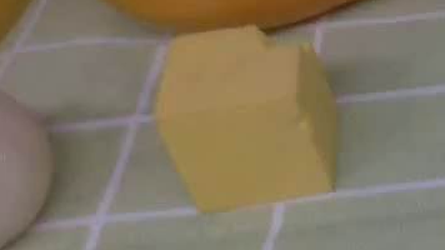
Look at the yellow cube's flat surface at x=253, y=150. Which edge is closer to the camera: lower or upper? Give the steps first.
Normal (right, down, forward): (-0.10, 0.65, -0.75)
Result: the upper edge
